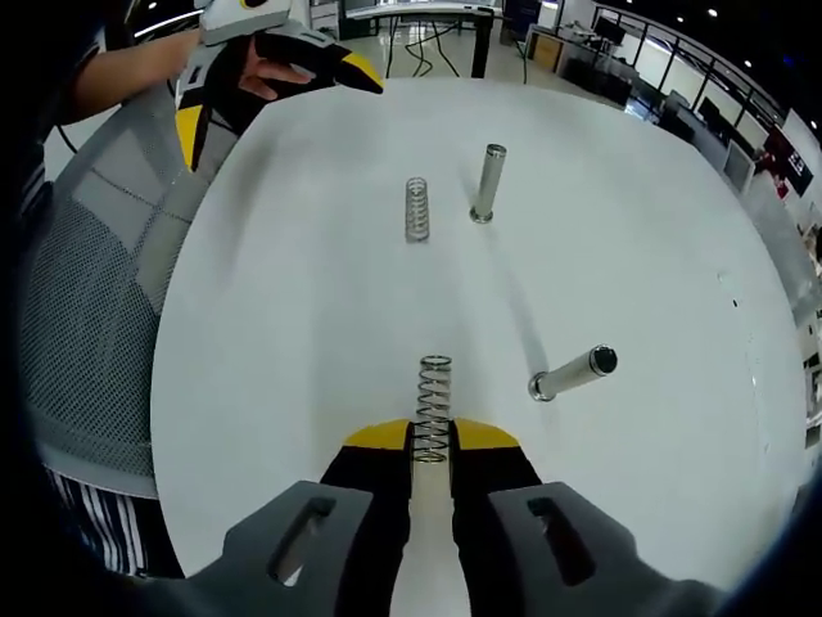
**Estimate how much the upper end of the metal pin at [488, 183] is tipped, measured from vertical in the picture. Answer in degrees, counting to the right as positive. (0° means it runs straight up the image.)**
14

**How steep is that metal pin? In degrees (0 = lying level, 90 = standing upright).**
87 degrees

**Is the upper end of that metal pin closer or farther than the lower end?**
Closer

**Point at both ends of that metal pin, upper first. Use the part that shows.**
[497, 144] and [479, 222]

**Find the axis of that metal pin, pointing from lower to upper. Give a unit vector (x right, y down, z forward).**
(-0.03, -0.40, -0.92)

